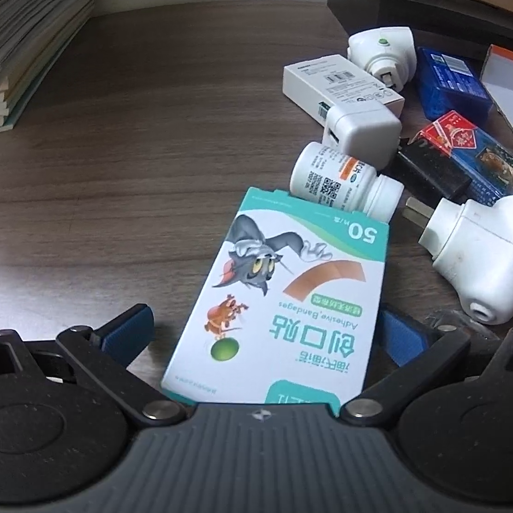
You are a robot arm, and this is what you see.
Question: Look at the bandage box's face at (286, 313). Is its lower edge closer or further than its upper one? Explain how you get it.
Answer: Normal (right, down, forward): (-0.01, -0.52, -0.85)
Result: Closer

